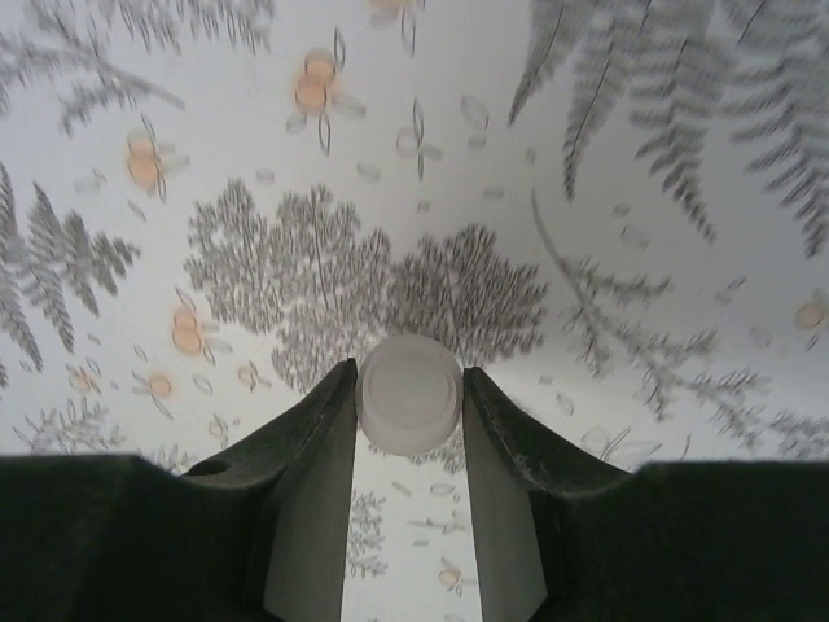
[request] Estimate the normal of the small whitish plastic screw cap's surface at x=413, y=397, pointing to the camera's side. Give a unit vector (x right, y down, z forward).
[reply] [-0.07, 0.19, -0.98]
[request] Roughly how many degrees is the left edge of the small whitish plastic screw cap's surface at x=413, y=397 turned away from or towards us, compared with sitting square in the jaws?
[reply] away by 4 degrees
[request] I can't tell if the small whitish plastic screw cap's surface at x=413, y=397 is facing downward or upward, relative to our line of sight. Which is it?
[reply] down
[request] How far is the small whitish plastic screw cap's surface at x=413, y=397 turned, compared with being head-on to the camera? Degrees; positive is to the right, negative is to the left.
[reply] -4
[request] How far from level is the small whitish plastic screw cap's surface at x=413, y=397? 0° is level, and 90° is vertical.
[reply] 10 degrees
